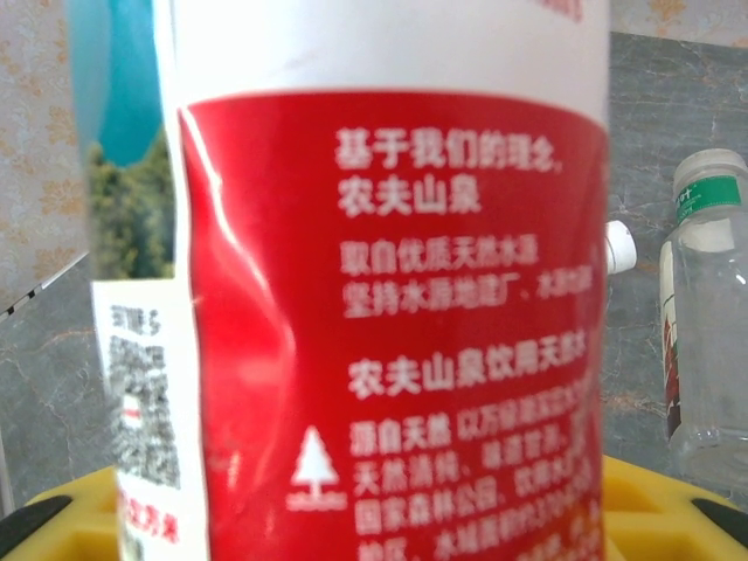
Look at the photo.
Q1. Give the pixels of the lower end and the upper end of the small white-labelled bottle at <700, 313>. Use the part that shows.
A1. <697, 481> and <703, 150>

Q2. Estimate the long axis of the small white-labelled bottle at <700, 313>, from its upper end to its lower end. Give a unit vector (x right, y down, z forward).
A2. x=-0.40, y=0.76, z=-0.52

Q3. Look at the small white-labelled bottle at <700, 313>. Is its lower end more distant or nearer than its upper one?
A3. Nearer.

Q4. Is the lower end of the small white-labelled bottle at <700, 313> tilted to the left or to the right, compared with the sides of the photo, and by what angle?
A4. Left by 1°.

